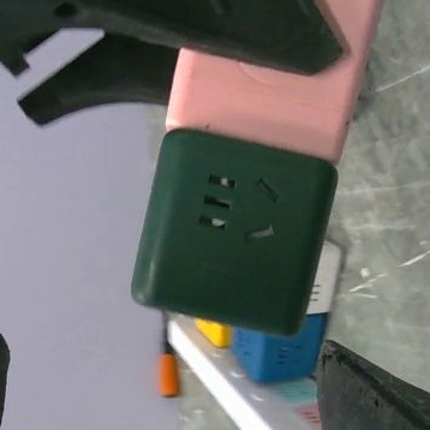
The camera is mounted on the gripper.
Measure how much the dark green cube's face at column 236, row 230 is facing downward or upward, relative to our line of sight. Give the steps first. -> Normal (right, down, forward): [0.06, -0.13, -0.99]
Result: Upward by 6°
